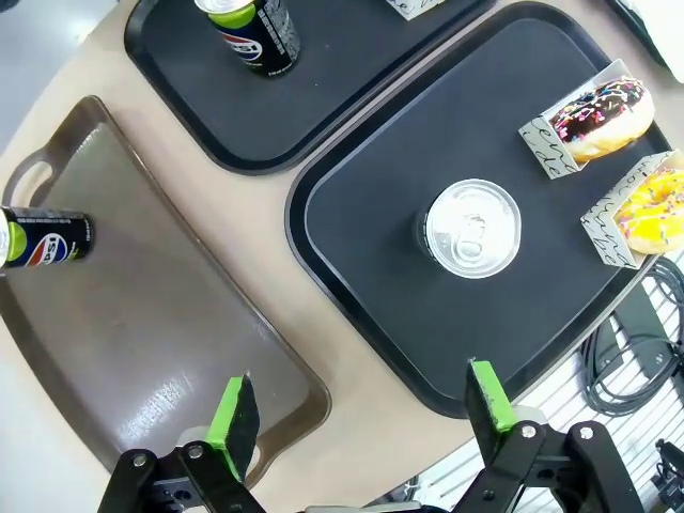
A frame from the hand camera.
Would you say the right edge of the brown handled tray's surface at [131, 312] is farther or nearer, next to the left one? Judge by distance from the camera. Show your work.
Normal (right, down, forward): x=-0.09, y=0.08, z=-0.99
Result: nearer

